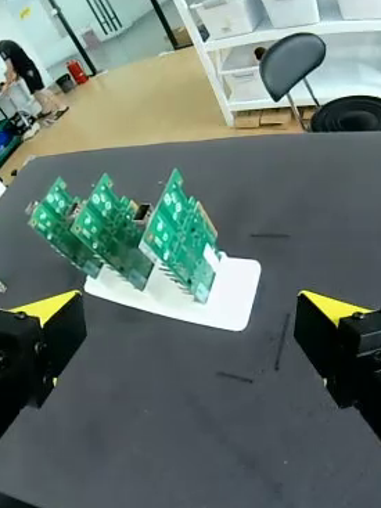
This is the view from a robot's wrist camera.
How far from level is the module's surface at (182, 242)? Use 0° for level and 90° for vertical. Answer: 89°
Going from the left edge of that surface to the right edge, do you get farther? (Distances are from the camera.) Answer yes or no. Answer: yes
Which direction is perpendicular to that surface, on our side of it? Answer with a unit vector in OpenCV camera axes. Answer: (0.87, 0.10, -0.49)
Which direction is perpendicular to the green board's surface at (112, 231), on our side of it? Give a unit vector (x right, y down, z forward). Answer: (0.86, 0.12, -0.50)
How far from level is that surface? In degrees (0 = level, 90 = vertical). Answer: 90°
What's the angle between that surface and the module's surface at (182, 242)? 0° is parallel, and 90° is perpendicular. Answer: 1°
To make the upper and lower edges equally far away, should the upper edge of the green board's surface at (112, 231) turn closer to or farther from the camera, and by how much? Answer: turn it 7° farther from the camera
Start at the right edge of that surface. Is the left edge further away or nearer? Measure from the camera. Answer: nearer
